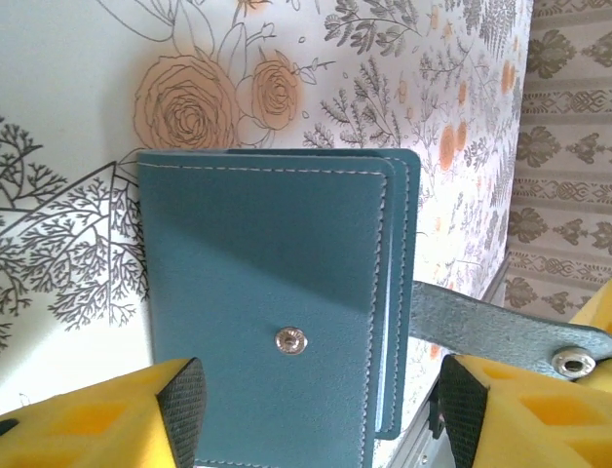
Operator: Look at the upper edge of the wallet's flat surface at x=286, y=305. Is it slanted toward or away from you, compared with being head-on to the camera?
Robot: toward
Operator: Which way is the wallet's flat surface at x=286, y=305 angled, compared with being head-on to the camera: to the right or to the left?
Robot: left
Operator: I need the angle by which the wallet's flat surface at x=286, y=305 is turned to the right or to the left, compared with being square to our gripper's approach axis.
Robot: 7 degrees left
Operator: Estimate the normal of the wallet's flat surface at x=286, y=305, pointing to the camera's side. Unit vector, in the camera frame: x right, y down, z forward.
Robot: (-0.16, 0.26, -0.95)
